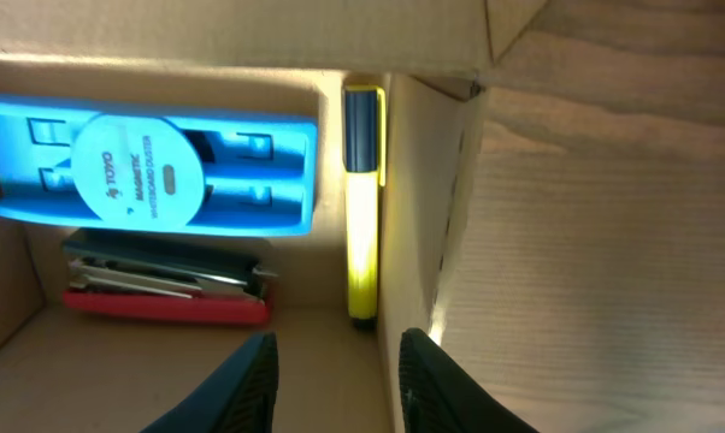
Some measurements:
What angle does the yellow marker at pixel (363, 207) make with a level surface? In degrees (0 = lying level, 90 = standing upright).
0°
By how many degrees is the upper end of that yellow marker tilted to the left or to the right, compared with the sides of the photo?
1° right
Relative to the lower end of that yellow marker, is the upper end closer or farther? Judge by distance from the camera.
Closer
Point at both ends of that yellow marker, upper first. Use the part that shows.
(364, 86) and (361, 326)
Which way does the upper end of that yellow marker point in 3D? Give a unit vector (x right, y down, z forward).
(0.01, -0.91, -0.40)
